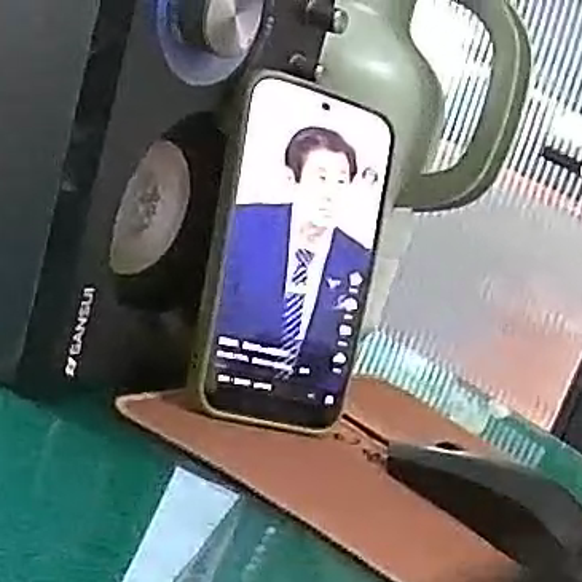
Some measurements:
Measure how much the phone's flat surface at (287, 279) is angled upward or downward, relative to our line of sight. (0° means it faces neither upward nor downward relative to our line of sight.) 14 deg downward
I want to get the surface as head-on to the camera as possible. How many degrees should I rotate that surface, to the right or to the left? Turn it 36 deg to the left
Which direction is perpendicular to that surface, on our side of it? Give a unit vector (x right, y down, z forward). x=0.58, y=0.21, z=-0.79
